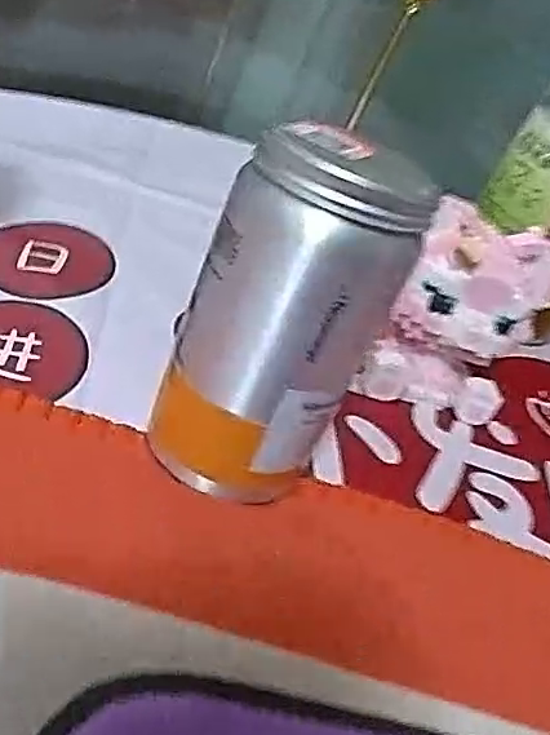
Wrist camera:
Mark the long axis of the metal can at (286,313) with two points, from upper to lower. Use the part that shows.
(363,137) and (211,495)
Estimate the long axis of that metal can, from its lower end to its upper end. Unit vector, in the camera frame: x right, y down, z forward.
[0.34, -0.81, -0.47]
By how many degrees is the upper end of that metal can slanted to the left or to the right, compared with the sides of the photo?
Right by 23 degrees.
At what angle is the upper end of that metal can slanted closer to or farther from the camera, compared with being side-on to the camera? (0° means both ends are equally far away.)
Closer by 26 degrees.
